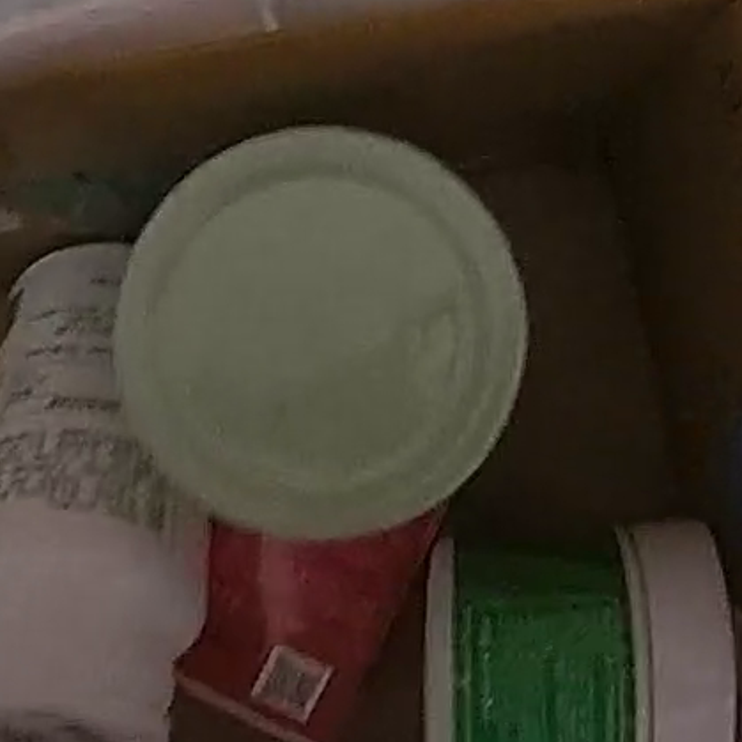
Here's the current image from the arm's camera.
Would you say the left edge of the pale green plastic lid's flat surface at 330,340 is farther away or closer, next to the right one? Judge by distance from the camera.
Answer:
Farther away
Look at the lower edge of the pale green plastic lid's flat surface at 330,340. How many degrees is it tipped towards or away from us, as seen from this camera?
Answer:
0 degrees
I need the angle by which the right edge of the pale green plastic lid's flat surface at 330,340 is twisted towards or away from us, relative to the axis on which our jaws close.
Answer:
Towards us by 13 degrees
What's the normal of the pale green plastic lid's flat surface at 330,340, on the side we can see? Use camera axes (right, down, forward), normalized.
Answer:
x=-0.13, y=0.03, z=-0.99
